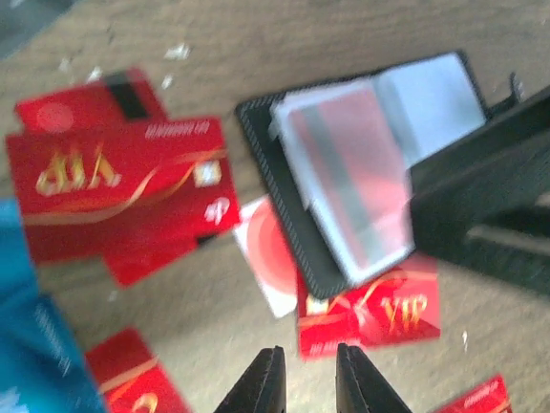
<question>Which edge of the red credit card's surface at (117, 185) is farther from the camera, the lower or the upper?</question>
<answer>the upper edge</answer>
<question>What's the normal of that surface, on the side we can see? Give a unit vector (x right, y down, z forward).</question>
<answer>x=0.27, y=-0.17, z=-0.95</answer>
